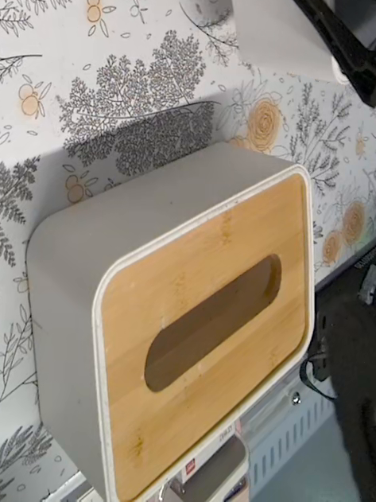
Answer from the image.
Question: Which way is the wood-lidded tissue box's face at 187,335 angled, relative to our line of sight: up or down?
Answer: Down.

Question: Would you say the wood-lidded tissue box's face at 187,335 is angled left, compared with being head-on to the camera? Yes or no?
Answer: No.

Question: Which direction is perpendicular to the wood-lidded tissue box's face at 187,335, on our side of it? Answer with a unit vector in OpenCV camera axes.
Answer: (0.75, 0.32, -0.59)

